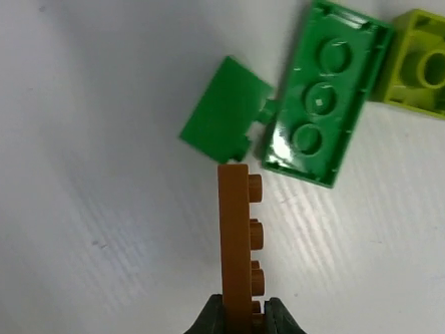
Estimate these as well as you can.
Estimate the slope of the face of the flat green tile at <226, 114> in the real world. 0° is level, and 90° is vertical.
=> 0°
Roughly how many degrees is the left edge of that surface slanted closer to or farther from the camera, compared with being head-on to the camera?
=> Closer to the camera by 1°
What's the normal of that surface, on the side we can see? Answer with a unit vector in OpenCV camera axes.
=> (0.00, 0.18, -0.98)
